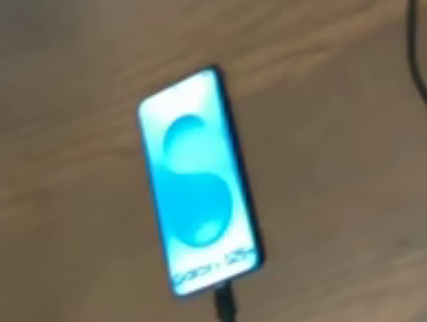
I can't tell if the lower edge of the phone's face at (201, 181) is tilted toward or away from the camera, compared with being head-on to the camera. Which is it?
toward
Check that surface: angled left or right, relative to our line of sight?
left
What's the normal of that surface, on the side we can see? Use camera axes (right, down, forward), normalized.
(-0.56, -0.15, -0.81)
